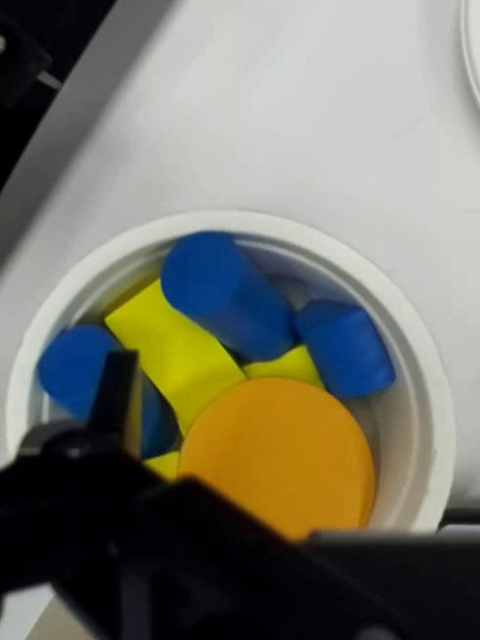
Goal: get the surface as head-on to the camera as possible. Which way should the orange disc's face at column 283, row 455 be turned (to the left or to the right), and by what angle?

Turn it to the left by 4 deg.

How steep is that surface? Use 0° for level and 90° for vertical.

17 deg.

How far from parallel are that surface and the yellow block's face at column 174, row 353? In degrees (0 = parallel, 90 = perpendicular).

14 deg.

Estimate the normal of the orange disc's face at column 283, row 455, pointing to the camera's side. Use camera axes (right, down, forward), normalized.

[0.01, -0.15, -0.99]

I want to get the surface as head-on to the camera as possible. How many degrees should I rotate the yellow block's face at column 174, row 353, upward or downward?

Turn it upward by 8 deg.

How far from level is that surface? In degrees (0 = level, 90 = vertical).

4 deg.

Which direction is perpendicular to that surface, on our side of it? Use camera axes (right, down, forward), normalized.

[0.01, 0.09, -1.00]

